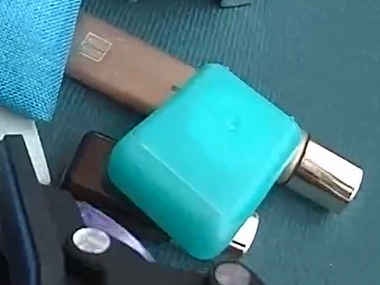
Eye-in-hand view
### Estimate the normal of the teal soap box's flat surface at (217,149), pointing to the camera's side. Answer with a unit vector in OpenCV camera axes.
[0.30, -0.51, -0.81]

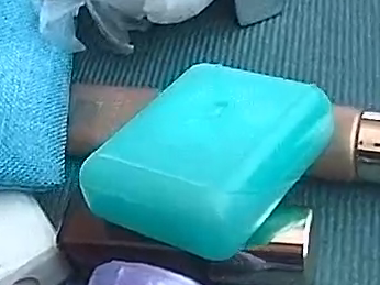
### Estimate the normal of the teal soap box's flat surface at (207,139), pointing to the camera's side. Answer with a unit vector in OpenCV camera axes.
[-0.17, -0.76, -0.62]

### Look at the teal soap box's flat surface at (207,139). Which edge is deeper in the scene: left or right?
the left edge

